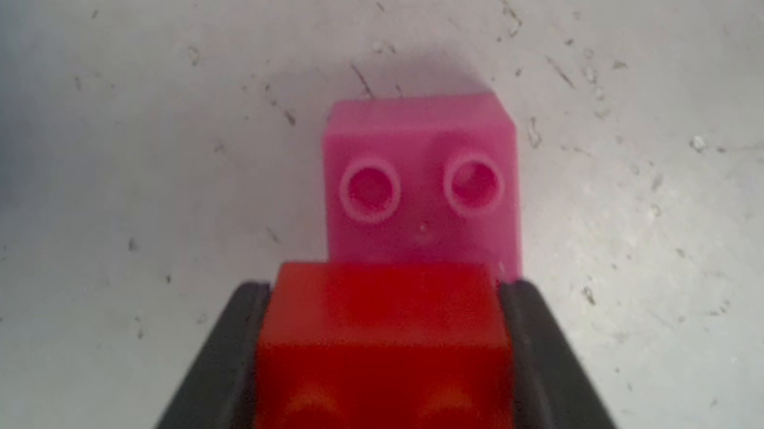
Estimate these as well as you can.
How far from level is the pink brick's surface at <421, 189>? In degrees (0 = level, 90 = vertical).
4 degrees.
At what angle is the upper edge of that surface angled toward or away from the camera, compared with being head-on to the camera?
17 degrees toward.
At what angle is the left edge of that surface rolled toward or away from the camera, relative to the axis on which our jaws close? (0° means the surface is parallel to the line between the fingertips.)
2 degrees toward.
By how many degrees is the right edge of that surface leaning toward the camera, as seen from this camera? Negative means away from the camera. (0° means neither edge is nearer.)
-4
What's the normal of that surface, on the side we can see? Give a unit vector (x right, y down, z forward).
x=0.01, y=0.33, z=-0.94
